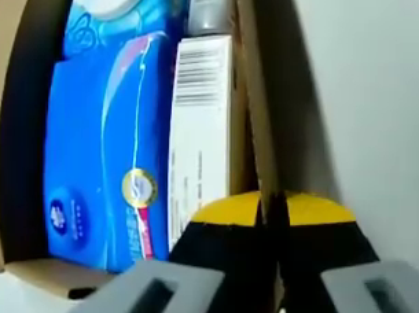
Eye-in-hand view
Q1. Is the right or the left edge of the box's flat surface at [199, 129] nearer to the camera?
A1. The right edge

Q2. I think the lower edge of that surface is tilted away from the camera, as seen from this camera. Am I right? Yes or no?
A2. No

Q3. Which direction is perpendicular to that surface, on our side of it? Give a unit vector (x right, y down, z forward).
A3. x=-0.30, y=-0.09, z=-0.95

